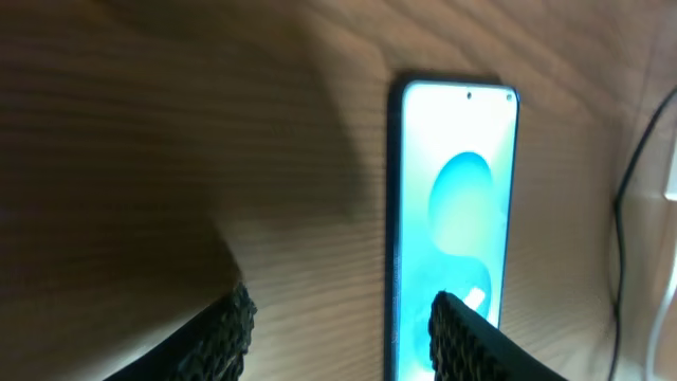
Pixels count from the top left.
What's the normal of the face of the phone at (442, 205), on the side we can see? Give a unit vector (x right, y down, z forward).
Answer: x=0.54, y=0.15, z=-0.83
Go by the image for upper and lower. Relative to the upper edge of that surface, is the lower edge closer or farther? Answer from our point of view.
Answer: farther
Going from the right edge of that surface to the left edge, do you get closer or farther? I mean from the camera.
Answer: closer
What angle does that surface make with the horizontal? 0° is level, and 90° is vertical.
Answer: 2 degrees
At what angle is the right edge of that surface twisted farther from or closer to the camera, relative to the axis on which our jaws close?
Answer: farther by 33 degrees
